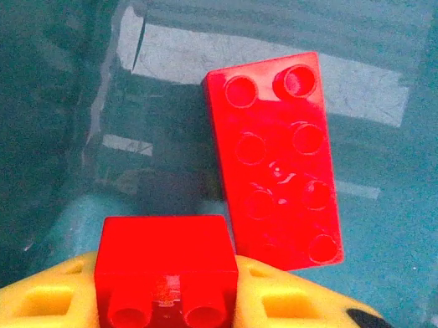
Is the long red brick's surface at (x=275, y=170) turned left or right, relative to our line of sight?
right
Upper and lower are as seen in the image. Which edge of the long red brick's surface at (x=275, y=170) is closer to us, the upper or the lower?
the upper edge
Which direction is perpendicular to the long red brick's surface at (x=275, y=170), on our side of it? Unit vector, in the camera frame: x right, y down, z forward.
[0.10, 0.16, -0.98]
